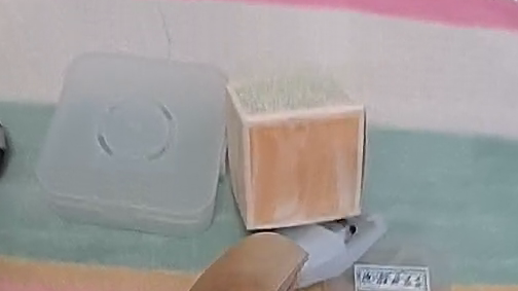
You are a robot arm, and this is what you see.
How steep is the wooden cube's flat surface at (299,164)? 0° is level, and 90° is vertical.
54 deg

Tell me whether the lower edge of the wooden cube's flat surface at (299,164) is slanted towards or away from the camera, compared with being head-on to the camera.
away

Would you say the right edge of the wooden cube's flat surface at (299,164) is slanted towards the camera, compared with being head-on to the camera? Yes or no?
no

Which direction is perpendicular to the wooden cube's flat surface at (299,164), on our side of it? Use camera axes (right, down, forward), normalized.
[0.17, 0.38, -0.91]

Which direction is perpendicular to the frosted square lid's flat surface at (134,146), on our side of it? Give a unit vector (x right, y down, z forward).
[0.10, -0.50, -0.86]

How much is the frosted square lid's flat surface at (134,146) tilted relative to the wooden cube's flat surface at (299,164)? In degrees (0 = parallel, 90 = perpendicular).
53 deg

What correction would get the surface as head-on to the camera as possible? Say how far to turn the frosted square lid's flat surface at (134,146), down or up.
turn it 30 deg down

